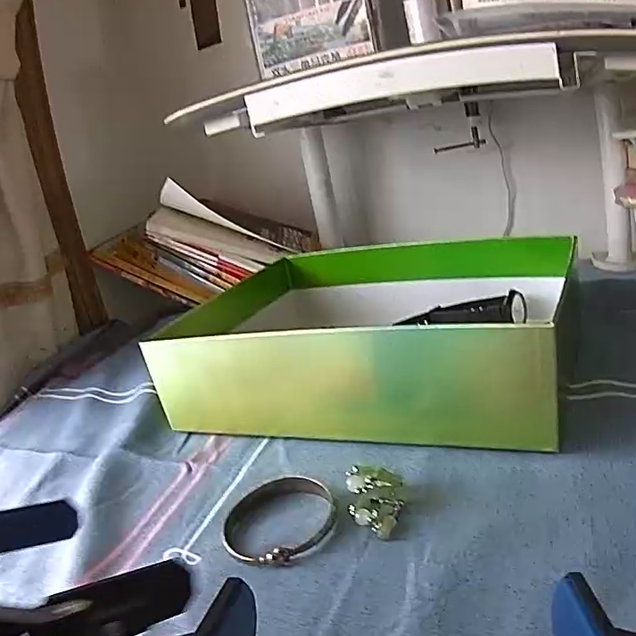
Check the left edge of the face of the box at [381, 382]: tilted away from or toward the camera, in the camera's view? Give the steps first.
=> Normal (right, down, forward): (-0.45, 0.37, -0.81)
Result: away
